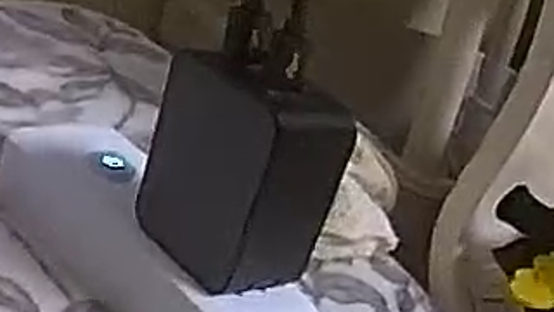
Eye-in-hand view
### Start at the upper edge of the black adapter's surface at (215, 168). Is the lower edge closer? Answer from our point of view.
No.

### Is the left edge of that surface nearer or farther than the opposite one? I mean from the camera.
Farther.

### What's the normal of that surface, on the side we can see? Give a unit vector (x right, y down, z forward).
x=-0.60, y=0.13, z=-0.79

